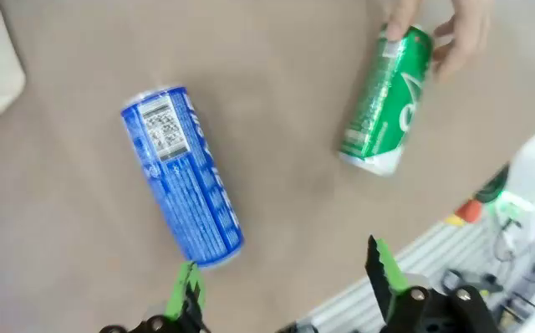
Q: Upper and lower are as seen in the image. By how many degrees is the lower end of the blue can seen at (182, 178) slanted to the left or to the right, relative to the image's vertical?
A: To the right by 20°
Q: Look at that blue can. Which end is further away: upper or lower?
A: The lower end
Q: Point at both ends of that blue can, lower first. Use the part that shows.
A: (217, 264) and (152, 90)
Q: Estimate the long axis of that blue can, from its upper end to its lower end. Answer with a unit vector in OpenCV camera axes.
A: [0.29, 0.93, 0.23]
